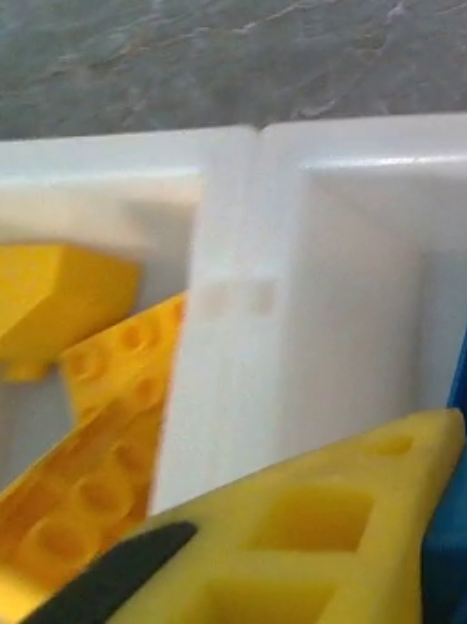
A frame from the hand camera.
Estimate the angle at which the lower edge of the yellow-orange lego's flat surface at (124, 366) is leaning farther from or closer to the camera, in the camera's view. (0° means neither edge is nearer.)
closer by 12 degrees

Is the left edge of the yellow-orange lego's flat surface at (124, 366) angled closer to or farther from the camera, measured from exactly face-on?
farther

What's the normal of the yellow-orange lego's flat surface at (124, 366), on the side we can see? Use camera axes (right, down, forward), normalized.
(-0.53, -0.22, -0.82)

